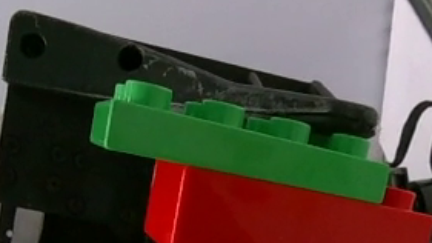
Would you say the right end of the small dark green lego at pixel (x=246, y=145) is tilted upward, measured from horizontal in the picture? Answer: nope
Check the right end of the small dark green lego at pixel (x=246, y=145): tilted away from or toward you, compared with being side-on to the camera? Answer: away from me
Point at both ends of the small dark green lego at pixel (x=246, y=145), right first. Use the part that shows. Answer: (x=388, y=179) and (x=94, y=110)
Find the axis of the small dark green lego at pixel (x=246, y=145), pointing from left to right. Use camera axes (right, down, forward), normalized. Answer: [0.95, 0.21, 0.24]
